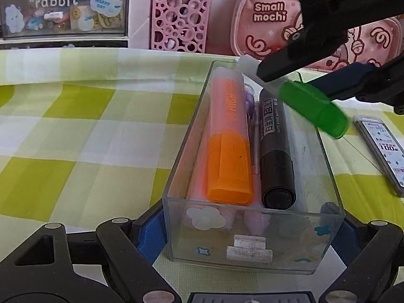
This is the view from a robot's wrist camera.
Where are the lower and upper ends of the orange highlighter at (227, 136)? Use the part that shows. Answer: (229, 205) and (226, 67)
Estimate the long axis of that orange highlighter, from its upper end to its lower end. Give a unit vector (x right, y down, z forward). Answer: x=-0.05, y=0.70, z=-0.71
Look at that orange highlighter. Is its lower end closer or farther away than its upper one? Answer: Closer.
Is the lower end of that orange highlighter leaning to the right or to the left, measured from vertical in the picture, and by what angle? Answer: To the right by 1 degree.
